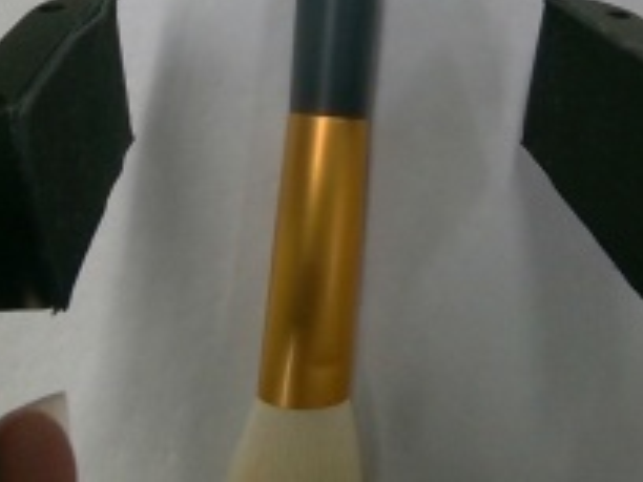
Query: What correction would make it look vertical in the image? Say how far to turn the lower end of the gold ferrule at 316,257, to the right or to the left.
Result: Turn it to the right by 5°.
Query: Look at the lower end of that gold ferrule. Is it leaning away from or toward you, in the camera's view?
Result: Away from me.
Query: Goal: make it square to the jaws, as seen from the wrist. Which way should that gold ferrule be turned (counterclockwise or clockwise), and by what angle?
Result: Turn it counterclockwise by 5°.
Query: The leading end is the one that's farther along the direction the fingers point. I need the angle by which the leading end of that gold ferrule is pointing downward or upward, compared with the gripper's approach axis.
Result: Upward by 74°.
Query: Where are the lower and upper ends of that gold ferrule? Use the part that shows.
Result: 304,409 and 327,116
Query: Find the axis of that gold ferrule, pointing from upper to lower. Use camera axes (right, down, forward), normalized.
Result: (-0.08, 0.97, 0.21)
